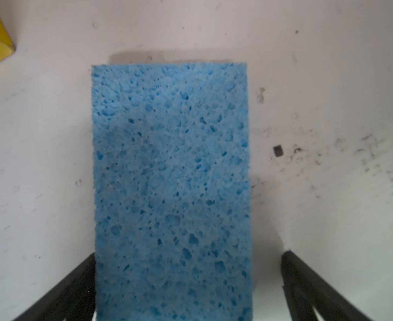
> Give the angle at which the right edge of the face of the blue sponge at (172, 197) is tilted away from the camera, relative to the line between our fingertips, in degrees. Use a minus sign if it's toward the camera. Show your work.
Normal (right, down, forward): (0.02, 0.00, -1.00)
Line between the fingertips: (1.00, 0.00, 0.03)
Result: -1
